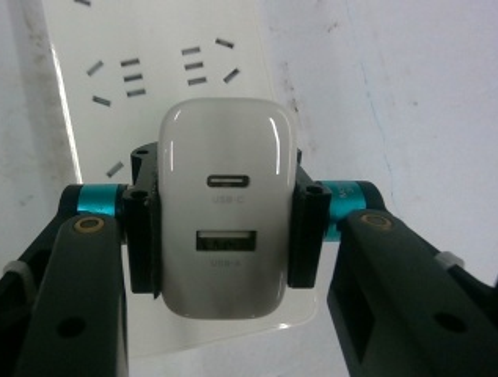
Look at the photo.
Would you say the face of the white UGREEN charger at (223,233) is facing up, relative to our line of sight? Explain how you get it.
Normal (right, down, forward): x=0.14, y=0.17, z=-0.97
Result: No.
